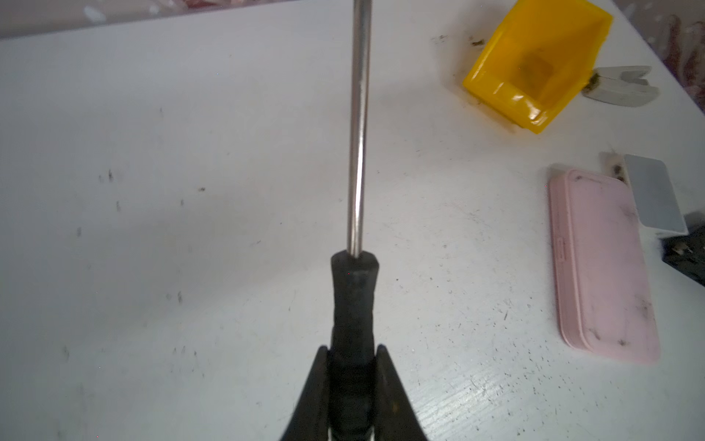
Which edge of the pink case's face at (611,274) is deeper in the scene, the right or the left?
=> Right
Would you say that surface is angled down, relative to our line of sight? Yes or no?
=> No
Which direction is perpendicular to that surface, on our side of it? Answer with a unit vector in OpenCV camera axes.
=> [0.09, -0.30, -0.95]
